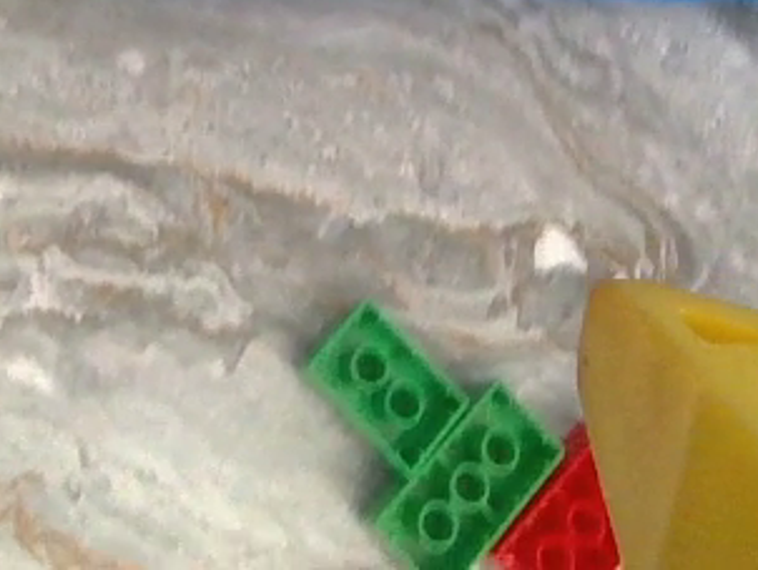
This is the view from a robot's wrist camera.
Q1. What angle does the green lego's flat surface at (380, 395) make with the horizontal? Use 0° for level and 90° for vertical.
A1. 1°

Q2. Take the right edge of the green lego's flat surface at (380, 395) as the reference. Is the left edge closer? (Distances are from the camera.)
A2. Yes

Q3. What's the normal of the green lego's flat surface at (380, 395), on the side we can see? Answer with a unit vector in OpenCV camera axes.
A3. x=0.29, y=-0.11, z=-0.95

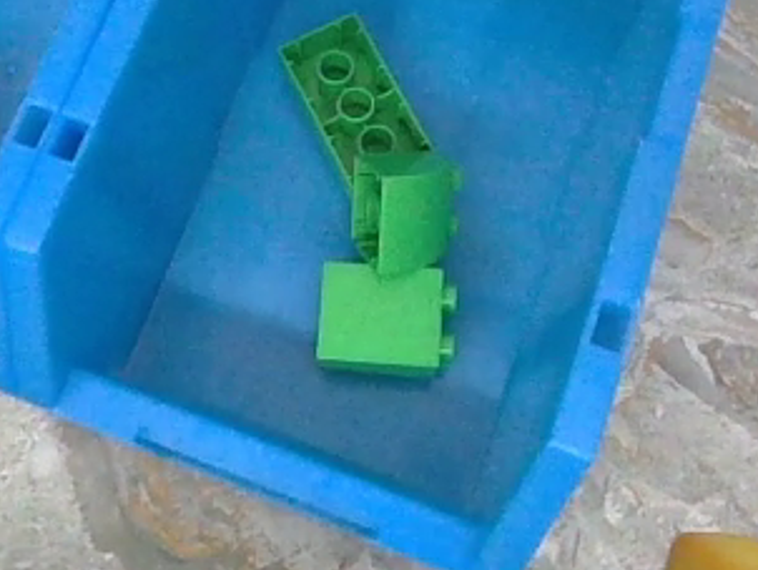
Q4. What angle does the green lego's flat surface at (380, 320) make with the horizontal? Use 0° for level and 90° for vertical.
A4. 0°

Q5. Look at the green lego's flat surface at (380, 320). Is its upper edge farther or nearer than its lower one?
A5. Farther

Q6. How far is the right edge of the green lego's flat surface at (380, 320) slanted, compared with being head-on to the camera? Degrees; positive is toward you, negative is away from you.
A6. -1

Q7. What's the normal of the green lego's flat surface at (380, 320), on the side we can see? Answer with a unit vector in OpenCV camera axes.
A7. x=0.02, y=-0.21, z=-0.98

